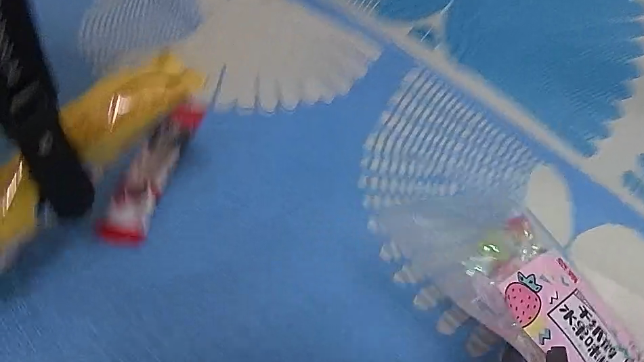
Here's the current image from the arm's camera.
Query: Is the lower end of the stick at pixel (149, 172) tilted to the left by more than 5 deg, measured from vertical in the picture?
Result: Yes.
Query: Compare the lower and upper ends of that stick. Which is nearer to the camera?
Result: Lower.
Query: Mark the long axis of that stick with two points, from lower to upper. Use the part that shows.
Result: (114, 247) and (190, 100)
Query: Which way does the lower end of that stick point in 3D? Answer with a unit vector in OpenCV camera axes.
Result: (-0.11, 0.64, -0.76)
